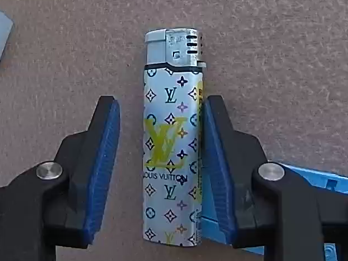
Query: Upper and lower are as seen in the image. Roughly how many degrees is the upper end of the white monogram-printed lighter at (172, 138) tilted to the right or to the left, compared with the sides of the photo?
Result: to the right by 2°
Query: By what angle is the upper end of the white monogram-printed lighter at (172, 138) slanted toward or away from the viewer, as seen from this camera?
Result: toward the viewer by 7°
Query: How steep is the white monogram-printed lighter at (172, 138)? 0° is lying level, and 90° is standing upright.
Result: 2°
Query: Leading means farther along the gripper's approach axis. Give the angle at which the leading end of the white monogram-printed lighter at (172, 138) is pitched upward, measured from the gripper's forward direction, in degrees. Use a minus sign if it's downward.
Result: 62
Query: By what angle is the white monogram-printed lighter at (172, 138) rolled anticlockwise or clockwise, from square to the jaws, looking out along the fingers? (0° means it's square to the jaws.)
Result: clockwise by 2°
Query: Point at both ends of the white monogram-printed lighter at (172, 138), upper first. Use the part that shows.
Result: (176, 28) and (168, 246)
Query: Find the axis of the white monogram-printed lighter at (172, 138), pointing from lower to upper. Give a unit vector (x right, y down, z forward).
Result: [0.03, -1.00, -0.09]
